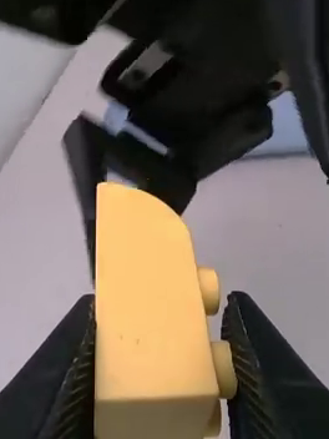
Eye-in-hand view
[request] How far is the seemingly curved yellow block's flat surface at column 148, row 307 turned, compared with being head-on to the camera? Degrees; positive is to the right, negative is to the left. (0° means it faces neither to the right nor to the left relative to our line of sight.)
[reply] 4
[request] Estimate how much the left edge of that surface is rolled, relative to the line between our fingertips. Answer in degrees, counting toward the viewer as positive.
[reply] 5
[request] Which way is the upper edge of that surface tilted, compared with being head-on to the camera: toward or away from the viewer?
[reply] away
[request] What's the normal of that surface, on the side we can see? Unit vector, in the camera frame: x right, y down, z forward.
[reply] (0.08, -0.72, -0.69)
